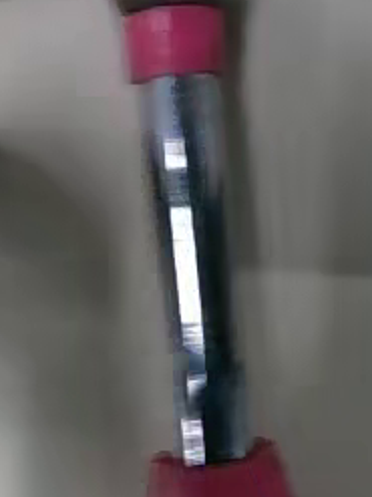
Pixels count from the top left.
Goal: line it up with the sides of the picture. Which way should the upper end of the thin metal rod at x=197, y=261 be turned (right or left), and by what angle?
turn it right by 5 degrees
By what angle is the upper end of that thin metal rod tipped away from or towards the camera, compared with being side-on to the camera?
towards the camera by 8 degrees
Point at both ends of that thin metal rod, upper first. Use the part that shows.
x=180, y=75 and x=215, y=463
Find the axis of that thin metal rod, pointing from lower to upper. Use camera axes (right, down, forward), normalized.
[-0.09, -0.99, -0.11]
